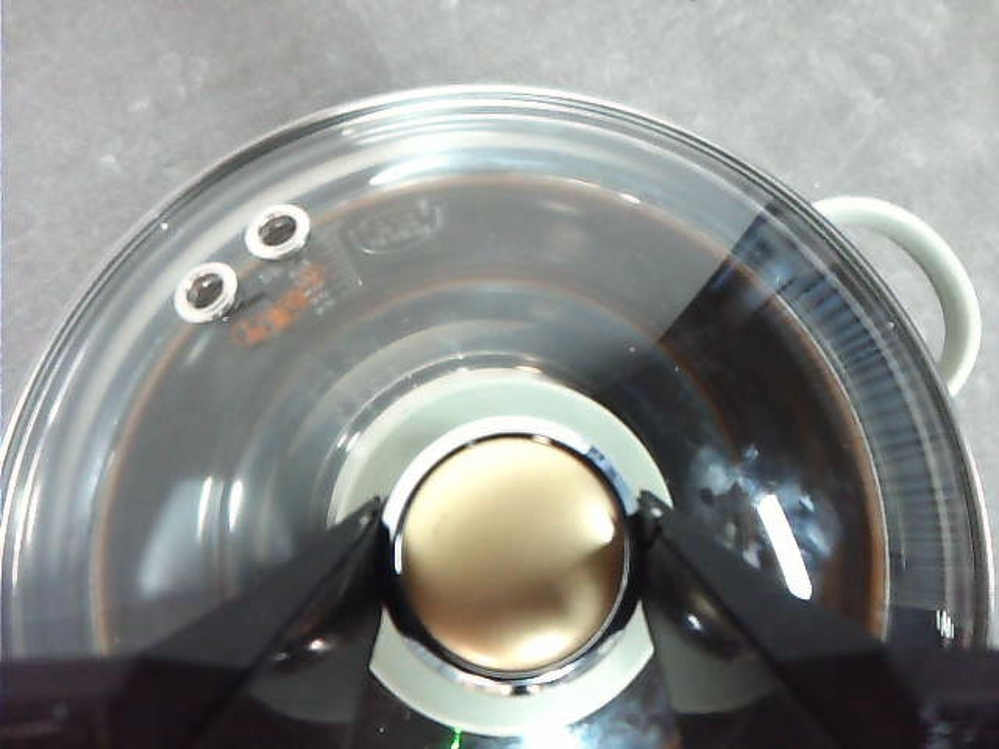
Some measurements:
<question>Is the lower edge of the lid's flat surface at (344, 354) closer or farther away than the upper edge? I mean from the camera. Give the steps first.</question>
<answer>Normal (right, down, forward): (0.03, -0.16, -0.99)
Result: closer</answer>
